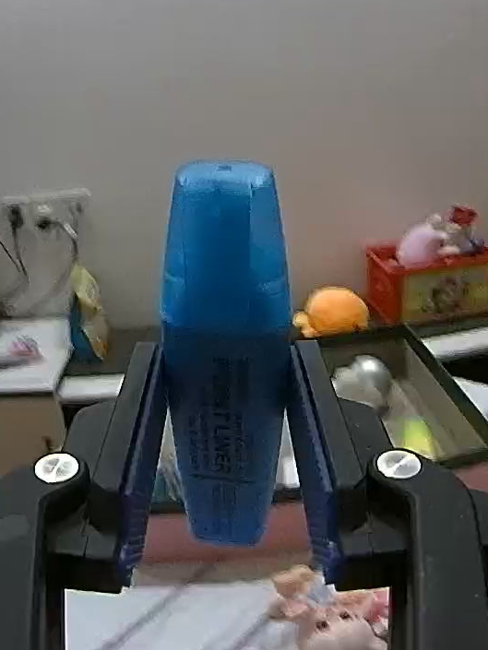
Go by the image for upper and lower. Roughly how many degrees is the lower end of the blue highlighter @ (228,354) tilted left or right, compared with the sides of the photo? 1° left
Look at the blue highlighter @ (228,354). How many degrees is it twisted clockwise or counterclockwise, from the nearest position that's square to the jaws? 0°
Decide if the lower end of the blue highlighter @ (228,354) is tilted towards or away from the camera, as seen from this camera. Away
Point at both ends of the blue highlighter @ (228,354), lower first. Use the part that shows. (226,545) and (230,162)
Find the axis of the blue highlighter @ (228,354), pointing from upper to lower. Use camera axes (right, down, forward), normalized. x=-0.02, y=0.90, z=0.43
